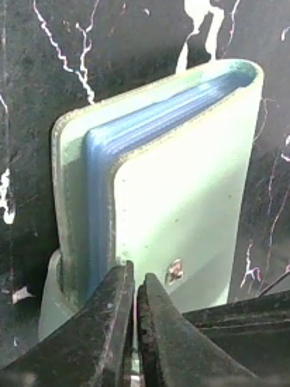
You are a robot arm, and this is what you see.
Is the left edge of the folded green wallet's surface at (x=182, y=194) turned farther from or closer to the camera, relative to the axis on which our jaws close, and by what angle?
50° closer to the camera
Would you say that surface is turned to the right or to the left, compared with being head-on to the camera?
To the right
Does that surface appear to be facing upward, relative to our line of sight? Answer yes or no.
No
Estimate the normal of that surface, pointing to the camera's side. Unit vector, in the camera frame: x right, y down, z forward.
(0.77, 0.34, -0.54)
